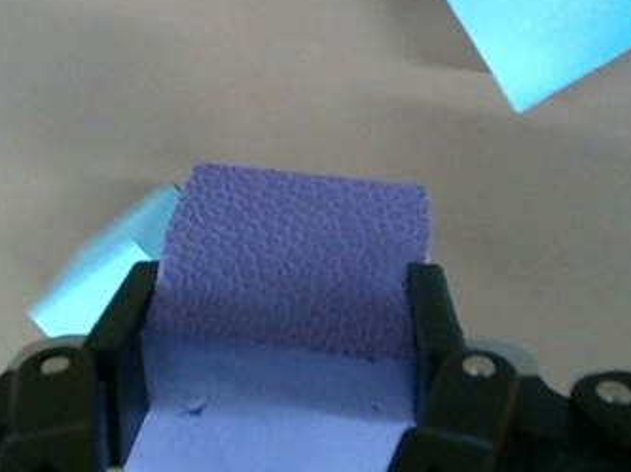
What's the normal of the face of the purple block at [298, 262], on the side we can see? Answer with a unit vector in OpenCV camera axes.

[0.06, -0.77, -0.63]

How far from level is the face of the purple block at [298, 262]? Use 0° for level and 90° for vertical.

78°

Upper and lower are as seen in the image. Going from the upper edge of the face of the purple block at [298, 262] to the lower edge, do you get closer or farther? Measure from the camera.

Closer

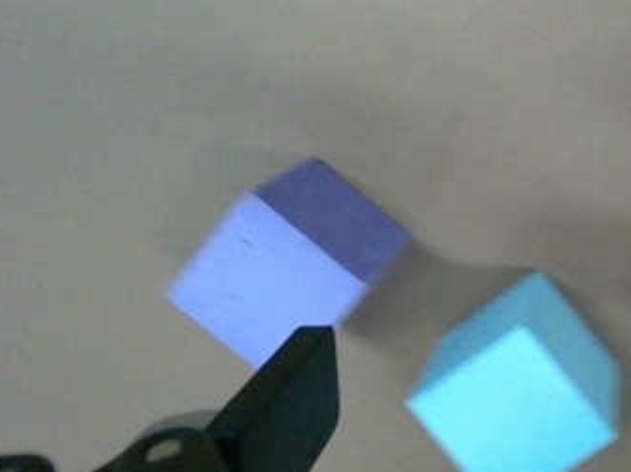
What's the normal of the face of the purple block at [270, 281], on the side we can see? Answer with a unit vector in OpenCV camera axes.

[-0.38, 0.31, -0.87]

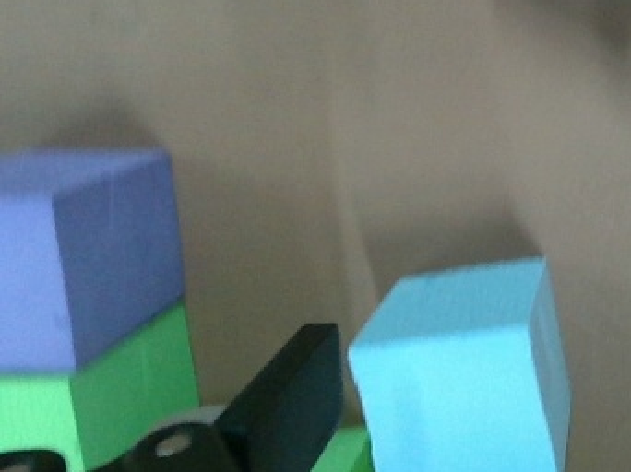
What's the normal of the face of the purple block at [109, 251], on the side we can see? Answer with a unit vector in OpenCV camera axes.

[0.91, 0.01, -0.41]

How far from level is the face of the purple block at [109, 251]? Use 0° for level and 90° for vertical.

89°

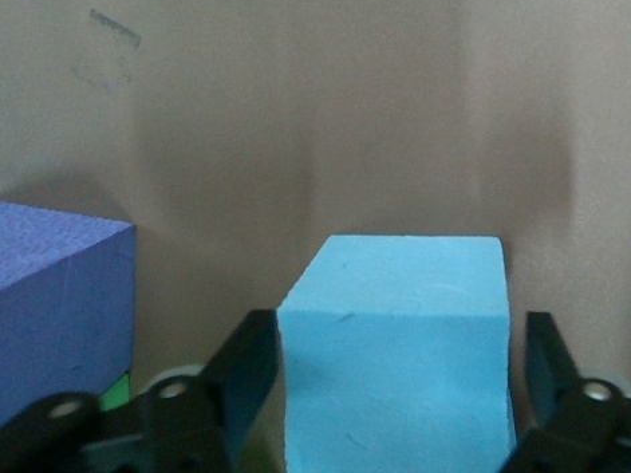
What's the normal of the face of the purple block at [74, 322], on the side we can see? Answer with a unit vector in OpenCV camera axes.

[0.96, 0.15, -0.25]

